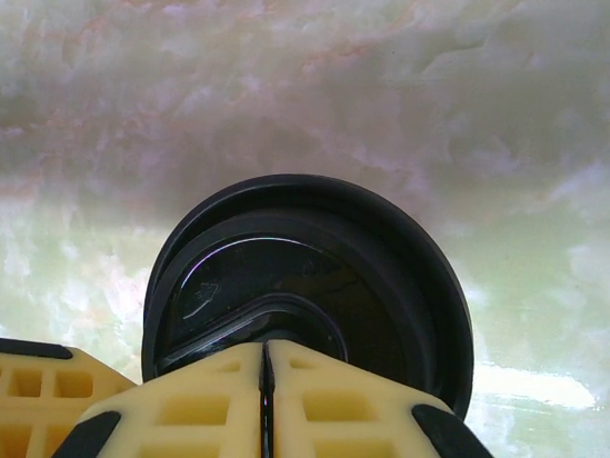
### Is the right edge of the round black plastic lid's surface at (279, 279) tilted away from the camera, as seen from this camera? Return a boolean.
False

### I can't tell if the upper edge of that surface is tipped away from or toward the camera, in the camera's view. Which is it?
Toward.

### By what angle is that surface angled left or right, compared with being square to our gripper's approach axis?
18° left.

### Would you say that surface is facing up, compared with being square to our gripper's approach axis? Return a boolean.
True

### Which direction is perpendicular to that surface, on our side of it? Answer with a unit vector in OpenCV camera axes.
[-0.19, 0.13, -0.97]

